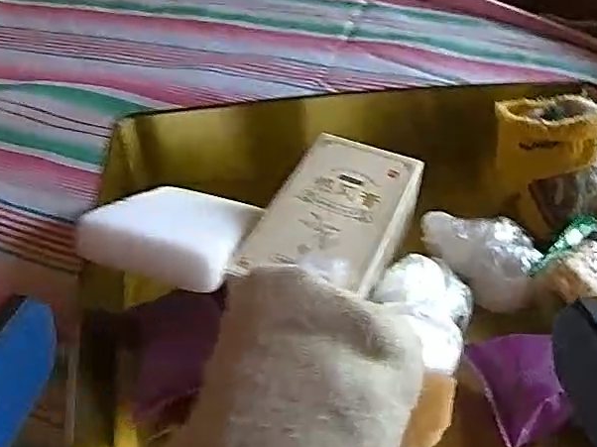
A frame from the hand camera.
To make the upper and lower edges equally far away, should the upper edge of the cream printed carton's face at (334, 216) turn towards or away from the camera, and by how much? Turn it 44 deg towards the camera.
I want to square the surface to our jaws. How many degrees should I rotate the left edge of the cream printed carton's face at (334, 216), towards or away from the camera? Turn it 1 deg away from the camera.
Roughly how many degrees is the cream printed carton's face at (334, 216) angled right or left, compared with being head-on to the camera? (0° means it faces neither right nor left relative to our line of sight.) 5 deg right.
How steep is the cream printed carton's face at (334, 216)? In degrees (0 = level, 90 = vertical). 1 deg.
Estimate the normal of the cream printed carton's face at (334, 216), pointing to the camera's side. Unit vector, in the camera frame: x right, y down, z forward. x=0.03, y=-0.68, z=-0.73
